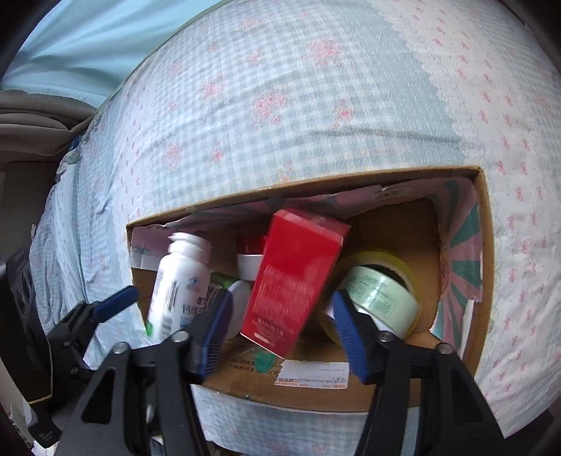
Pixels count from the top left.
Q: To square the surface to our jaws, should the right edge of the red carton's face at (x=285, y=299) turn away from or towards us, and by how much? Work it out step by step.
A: Normal (right, down, forward): x=-0.27, y=-0.06, z=-0.96
Line between the fingertips: x=1.00, y=0.00, z=0.00
Result: turn it 16° away from us
